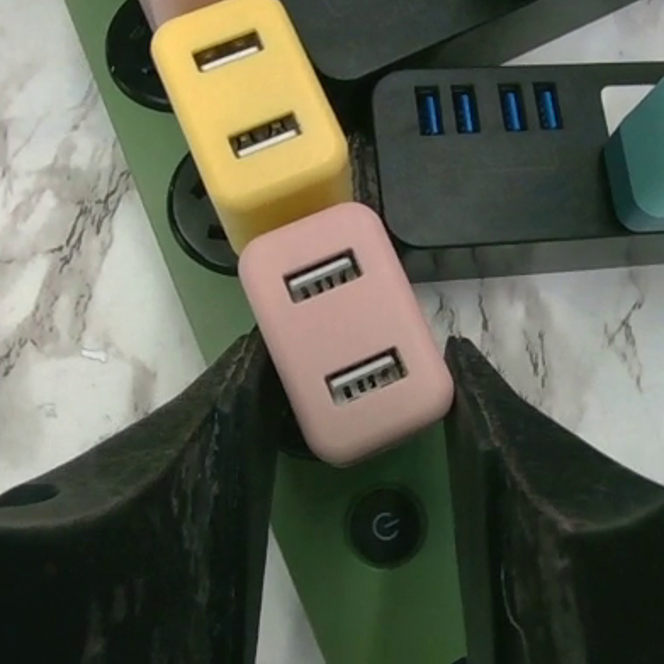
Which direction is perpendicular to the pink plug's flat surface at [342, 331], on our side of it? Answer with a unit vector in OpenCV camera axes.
[-0.04, -0.14, -0.99]
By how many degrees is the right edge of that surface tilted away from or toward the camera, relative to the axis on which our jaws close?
2° away
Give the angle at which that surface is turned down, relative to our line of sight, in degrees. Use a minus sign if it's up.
-8
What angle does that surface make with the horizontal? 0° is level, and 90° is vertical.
5°
